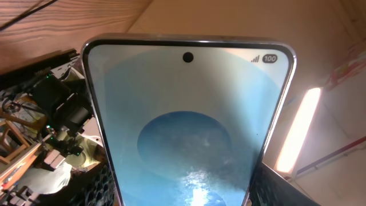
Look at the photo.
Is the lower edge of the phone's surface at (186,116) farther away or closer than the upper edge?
Farther away
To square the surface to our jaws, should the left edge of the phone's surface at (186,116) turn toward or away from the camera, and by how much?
Turn it 1° toward the camera
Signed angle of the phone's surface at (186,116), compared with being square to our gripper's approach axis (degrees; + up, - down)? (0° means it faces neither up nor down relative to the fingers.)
-2
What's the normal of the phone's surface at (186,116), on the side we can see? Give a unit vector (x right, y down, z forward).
x=-0.02, y=0.46, z=-0.89
